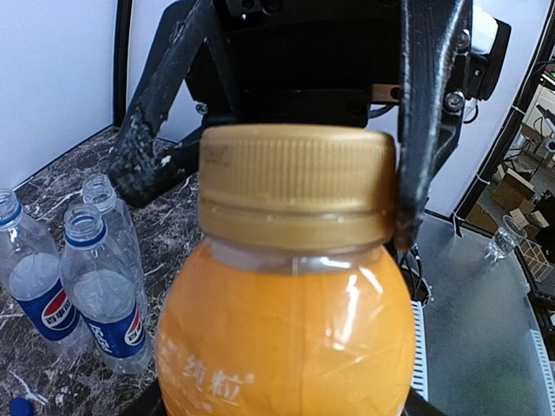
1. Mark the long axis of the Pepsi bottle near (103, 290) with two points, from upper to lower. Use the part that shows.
(76, 205) and (139, 373)
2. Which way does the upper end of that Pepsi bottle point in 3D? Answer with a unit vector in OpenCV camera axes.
(0.13, -0.84, -0.52)
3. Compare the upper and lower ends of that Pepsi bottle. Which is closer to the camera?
Upper.
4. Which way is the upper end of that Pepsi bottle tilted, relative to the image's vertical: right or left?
Left.
